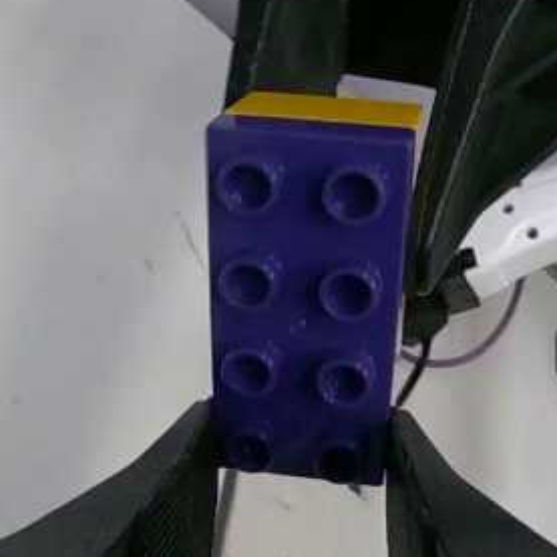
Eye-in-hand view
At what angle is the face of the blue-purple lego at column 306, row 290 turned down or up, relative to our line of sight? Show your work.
Normal (right, down, forward): [-0.16, 0.34, -0.93]
Result: Down by 21°
